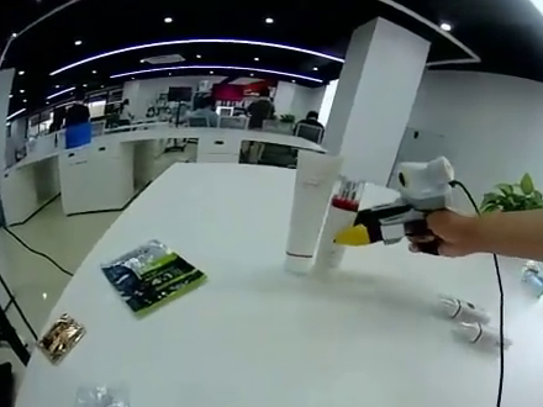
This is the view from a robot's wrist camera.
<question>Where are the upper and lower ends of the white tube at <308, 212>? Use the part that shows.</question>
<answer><323, 153> and <294, 273></answer>
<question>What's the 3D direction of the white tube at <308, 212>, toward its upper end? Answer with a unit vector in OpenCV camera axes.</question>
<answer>(0.15, -0.95, -0.29)</answer>
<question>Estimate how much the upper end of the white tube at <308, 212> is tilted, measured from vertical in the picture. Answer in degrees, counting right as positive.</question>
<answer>13</answer>
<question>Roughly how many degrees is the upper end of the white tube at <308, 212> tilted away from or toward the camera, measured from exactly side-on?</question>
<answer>Toward by 18 degrees</answer>
